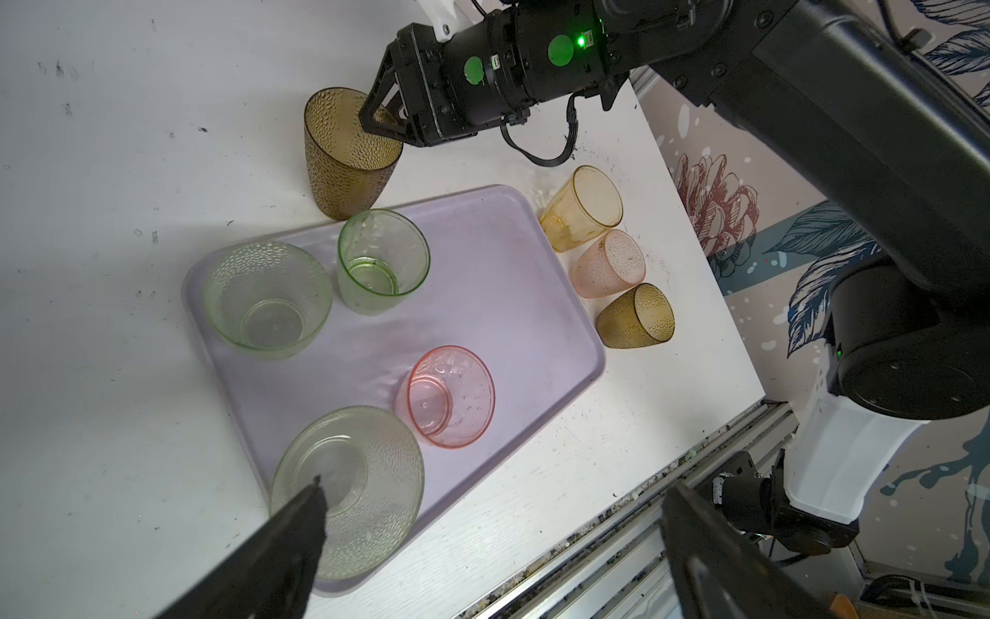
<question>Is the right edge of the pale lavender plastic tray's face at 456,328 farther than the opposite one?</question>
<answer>Yes</answer>
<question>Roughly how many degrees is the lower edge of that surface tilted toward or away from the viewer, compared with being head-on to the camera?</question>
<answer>17° toward the viewer</answer>
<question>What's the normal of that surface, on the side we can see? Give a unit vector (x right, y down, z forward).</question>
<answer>[0.48, -0.32, -0.82]</answer>
